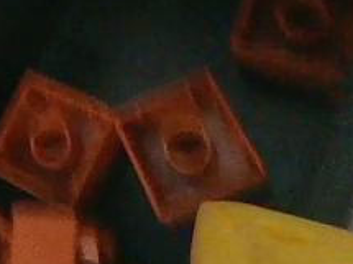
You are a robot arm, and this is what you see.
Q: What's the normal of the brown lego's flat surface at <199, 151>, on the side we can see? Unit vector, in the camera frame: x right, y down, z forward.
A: x=-0.17, y=-0.21, z=-0.96
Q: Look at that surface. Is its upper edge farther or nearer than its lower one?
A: Farther
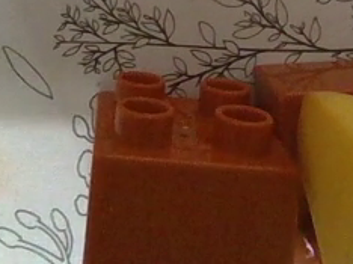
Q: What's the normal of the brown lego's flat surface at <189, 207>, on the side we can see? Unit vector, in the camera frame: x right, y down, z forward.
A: x=0.08, y=0.36, z=-0.93
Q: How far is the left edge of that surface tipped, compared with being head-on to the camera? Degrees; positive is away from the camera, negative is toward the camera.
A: -6
